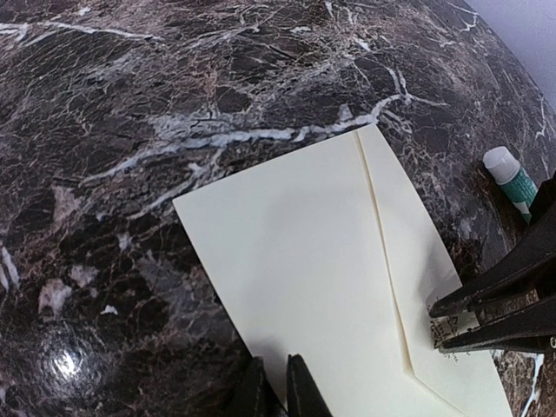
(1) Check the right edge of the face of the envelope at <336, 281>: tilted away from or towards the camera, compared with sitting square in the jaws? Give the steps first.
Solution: Normal (right, down, forward): [0.28, -0.34, -0.90]
Line between the fingertips: [1.00, -0.02, 0.01]
Result: Away from the camera
